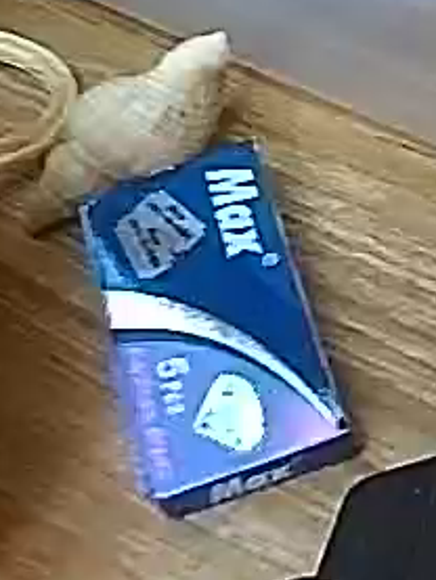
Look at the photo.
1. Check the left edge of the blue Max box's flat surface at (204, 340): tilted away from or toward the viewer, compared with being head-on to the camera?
away
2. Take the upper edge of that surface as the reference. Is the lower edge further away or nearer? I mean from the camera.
nearer
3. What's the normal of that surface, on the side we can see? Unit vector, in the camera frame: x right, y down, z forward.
x=-0.30, y=-0.48, z=-0.82
